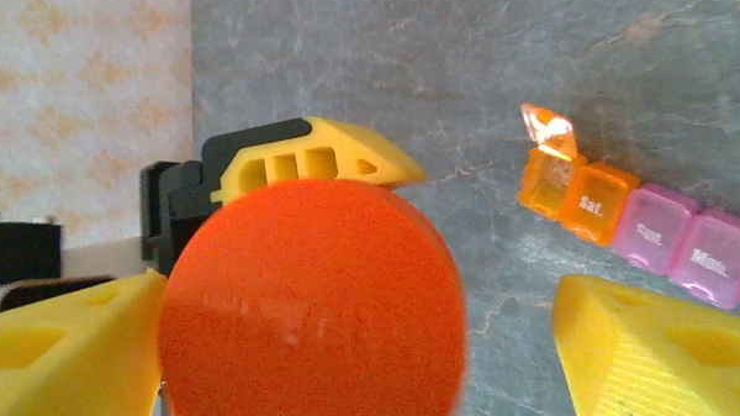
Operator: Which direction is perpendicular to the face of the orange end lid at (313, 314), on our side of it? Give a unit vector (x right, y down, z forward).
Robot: [-0.09, -0.05, -0.99]
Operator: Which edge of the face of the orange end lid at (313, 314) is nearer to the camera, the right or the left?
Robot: The right edge.
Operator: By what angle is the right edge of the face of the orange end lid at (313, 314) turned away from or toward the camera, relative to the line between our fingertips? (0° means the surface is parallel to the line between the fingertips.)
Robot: Toward the camera by 6 deg.
